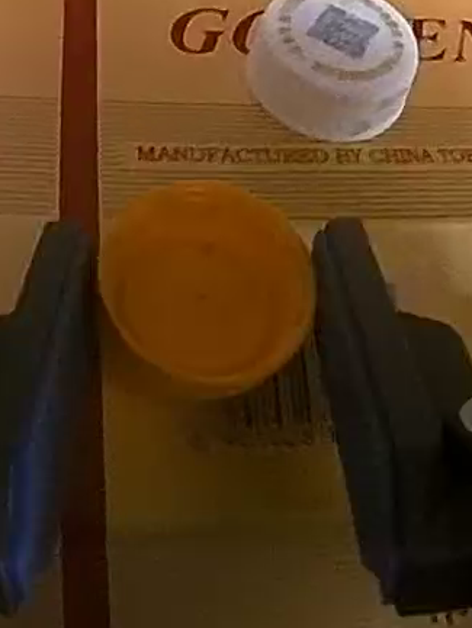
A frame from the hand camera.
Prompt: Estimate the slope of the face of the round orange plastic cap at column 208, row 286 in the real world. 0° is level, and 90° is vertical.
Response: 10°

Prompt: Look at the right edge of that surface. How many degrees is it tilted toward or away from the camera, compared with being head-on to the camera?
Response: away by 6°

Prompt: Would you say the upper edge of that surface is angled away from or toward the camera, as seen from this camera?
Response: away

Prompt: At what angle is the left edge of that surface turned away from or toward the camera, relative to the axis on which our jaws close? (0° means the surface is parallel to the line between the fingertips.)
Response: toward by 5°

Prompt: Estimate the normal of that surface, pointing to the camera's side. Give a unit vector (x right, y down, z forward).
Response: [0.13, -0.18, -0.97]

